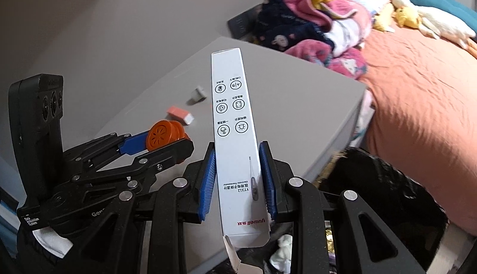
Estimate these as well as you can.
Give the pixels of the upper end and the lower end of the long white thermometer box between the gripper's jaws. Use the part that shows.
(226, 48) and (246, 248)

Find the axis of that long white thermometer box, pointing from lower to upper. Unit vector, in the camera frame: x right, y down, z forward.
[-0.10, -0.92, 0.39]

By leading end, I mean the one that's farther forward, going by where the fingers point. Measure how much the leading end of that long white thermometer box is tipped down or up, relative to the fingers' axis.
41° up

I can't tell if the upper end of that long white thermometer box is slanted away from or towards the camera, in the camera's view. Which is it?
away

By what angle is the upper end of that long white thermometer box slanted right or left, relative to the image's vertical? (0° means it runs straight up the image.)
6° left

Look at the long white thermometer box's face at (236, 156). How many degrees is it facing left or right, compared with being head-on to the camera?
10° left

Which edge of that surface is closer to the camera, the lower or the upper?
lower

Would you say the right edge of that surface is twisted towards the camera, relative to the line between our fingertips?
yes

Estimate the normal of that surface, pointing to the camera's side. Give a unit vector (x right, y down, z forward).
[-0.16, -0.37, -0.92]

